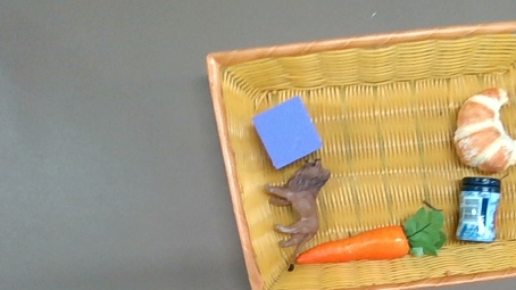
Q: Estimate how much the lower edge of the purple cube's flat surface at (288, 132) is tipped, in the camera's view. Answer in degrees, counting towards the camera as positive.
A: 7
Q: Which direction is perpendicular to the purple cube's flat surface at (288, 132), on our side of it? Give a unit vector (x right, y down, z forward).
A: (-0.11, -0.09, -0.99)
